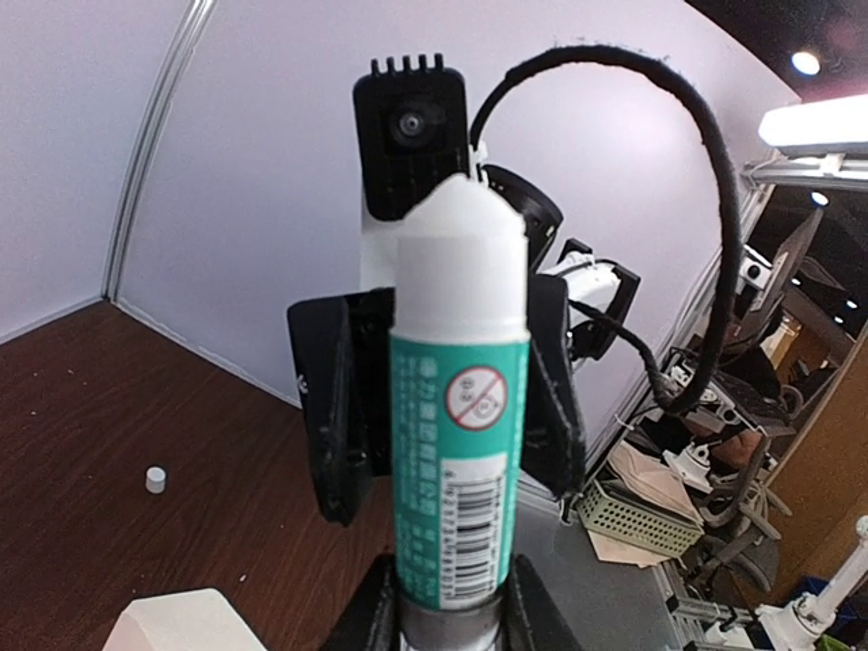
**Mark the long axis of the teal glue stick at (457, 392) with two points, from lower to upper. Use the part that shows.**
(454, 610) and (458, 175)

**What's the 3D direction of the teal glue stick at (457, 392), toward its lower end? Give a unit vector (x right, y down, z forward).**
(0.00, 0.99, 0.13)

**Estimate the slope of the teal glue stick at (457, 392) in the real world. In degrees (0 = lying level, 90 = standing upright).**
62°.

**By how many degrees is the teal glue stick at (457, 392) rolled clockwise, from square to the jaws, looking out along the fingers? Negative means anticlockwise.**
0

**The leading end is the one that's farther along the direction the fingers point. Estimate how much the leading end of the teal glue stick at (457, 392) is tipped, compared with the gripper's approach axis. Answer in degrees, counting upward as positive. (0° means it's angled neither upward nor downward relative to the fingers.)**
75

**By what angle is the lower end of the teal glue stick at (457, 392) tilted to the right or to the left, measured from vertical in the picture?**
To the left by 1°.

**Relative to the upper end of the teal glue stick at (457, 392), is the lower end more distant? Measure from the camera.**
Yes.

